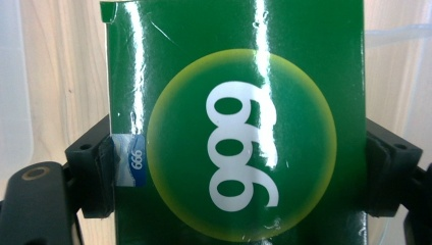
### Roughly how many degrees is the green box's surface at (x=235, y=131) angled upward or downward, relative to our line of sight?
5 degrees downward

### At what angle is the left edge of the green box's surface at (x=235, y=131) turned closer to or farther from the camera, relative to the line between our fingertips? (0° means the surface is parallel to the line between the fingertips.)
1 degree farther from the camera

